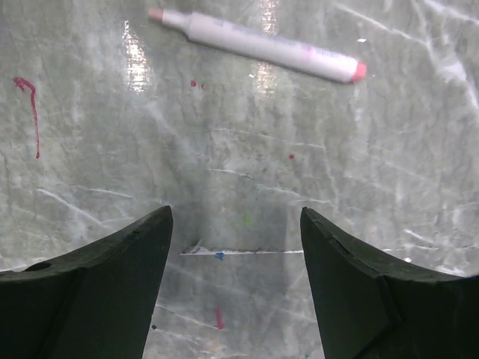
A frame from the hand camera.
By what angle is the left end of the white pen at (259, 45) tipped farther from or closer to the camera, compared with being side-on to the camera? Closer by 5°.
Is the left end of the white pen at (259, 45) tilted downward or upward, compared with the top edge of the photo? Up.
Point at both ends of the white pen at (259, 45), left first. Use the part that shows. (149, 12) and (363, 77)
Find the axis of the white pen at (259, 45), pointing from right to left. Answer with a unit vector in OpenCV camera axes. [-0.97, -0.23, -0.13]
